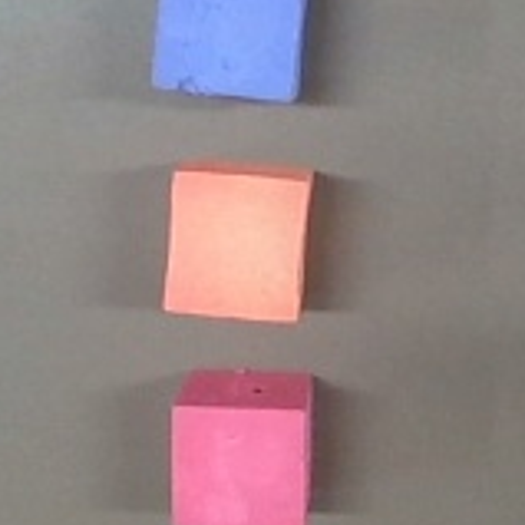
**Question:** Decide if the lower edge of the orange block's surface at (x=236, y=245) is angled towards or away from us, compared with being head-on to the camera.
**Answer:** Away from us

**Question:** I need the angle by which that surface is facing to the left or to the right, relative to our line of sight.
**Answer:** 4 deg to the left

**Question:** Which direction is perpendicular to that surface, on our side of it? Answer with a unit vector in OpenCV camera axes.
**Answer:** (-0.05, 0.18, -0.98)

